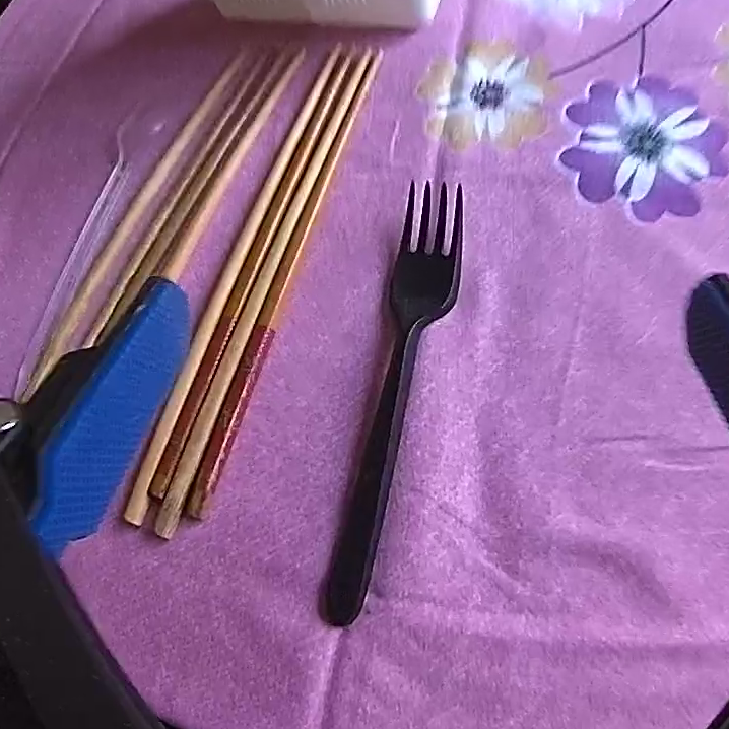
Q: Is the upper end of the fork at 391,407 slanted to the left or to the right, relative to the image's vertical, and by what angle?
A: Right by 14 degrees.
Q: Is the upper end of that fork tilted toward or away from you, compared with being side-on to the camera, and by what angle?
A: Away by 8 degrees.
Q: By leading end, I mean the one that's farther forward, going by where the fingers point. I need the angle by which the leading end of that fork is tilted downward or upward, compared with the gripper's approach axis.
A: Up by 41 degrees.
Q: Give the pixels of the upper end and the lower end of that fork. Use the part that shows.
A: 446,182 and 335,626
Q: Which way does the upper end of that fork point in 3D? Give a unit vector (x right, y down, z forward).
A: [0.25, -0.95, 0.18]
